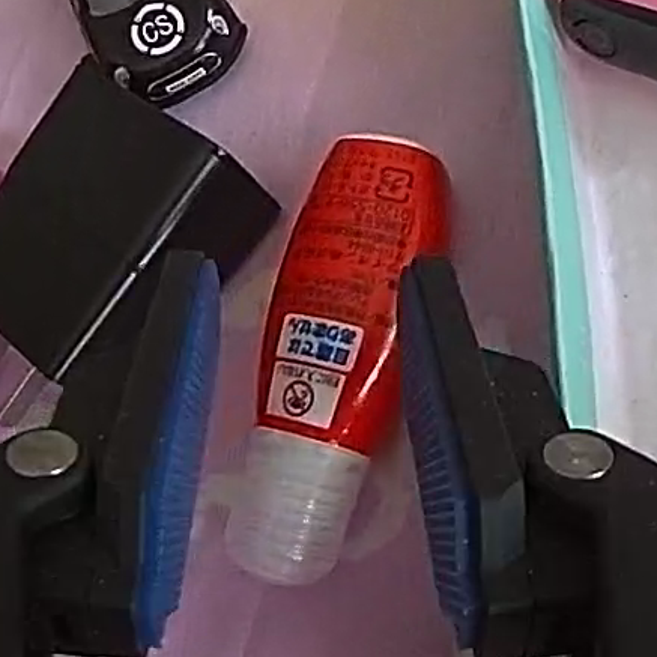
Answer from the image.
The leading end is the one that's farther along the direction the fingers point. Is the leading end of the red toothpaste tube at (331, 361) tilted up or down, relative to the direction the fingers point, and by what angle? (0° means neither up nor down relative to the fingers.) 48 degrees up
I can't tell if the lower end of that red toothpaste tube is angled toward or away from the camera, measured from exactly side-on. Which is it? toward
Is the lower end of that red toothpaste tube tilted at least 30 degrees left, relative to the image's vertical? no
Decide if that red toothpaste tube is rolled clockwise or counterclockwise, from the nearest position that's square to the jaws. clockwise
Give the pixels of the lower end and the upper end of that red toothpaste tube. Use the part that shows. (275, 582) and (382, 137)
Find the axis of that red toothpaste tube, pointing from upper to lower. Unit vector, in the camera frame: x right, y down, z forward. (-0.22, 0.96, -0.17)
